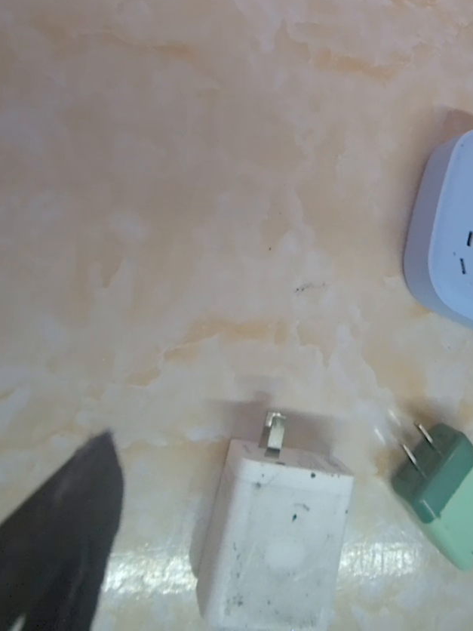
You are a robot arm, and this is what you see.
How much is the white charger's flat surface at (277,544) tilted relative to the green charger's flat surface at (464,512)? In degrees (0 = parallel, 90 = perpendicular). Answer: 3°
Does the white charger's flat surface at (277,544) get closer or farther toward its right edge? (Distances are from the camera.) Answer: farther
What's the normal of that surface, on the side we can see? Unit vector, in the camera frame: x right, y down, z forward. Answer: (0.17, 0.06, -0.98)
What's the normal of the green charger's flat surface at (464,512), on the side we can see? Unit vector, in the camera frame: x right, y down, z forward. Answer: (0.20, 0.11, -0.97)
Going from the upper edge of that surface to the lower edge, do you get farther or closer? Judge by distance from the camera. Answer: farther
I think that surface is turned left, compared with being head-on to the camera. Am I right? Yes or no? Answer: no
